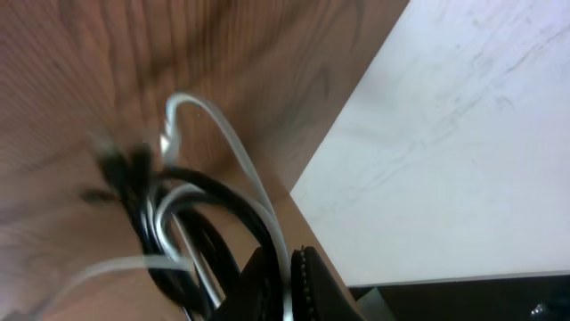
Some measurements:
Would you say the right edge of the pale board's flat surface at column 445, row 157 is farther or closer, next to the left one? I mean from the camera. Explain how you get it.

Normal (right, down, forward): [-0.84, 0.41, -0.35]
Result: closer

